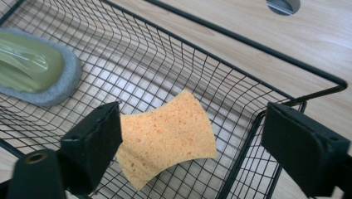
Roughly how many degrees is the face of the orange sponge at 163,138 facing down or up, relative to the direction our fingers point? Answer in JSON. {"direction": "up", "degrees": 34}
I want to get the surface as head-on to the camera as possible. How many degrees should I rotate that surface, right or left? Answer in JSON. {"turn": "right", "degrees": 3}
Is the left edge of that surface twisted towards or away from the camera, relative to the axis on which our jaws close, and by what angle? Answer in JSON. {"direction": "none", "degrees": 0}
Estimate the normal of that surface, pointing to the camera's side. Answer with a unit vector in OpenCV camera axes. (0.01, -0.28, -0.96)
